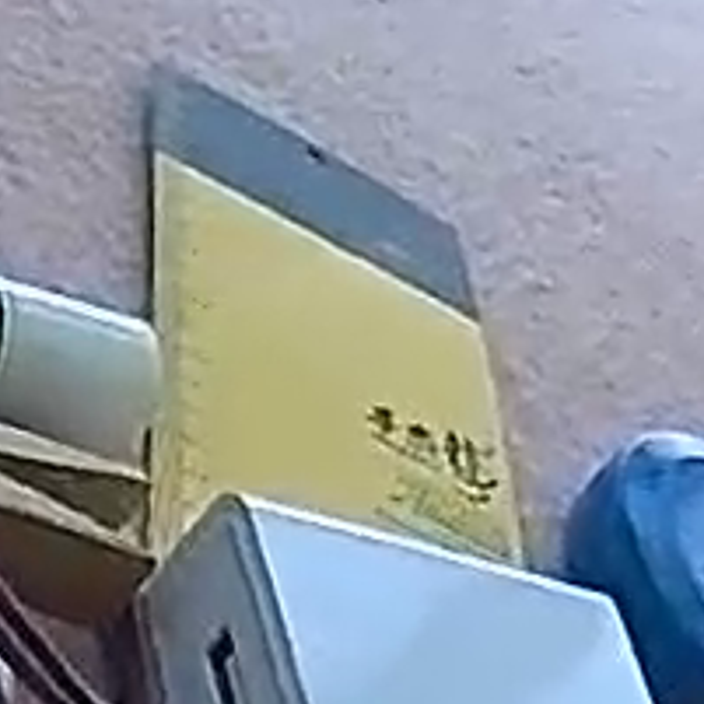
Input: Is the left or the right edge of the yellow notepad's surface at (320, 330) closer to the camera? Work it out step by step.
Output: Normal (right, down, forward): (0.56, -0.67, -0.50)
Result: Left
